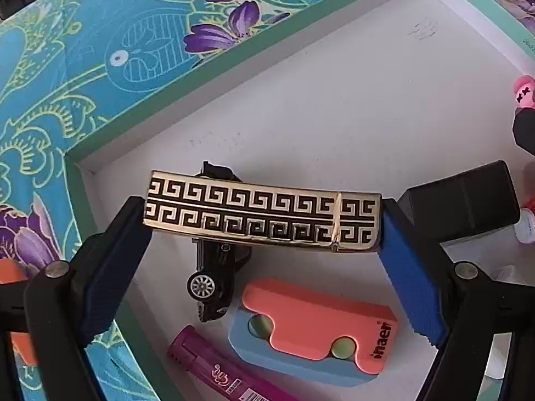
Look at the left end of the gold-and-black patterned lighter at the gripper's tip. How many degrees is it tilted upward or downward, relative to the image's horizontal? 6° upward
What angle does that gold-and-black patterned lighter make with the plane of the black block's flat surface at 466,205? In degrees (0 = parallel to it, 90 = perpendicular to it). 12°
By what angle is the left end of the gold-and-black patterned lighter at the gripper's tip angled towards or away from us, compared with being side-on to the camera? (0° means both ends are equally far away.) 0°
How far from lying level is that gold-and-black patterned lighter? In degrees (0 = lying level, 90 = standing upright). 6°
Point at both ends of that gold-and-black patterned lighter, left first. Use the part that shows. 145,198 and 382,225
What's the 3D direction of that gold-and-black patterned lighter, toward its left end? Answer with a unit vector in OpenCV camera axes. [-0.99, -0.11, 0.00]
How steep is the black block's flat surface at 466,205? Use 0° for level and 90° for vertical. 7°
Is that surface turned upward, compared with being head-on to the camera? yes
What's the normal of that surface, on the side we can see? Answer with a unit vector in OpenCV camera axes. [-0.18, -0.19, -0.97]
